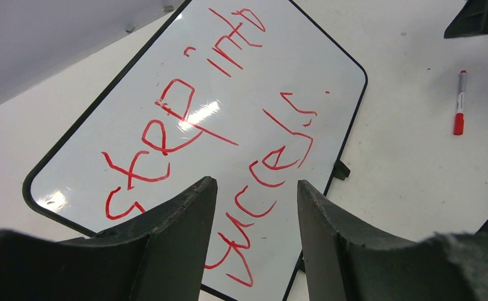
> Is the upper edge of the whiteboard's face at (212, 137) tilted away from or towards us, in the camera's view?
away
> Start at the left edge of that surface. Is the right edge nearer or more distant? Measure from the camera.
more distant
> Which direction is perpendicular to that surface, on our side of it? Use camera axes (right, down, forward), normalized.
x=0.39, y=-0.20, z=-0.90
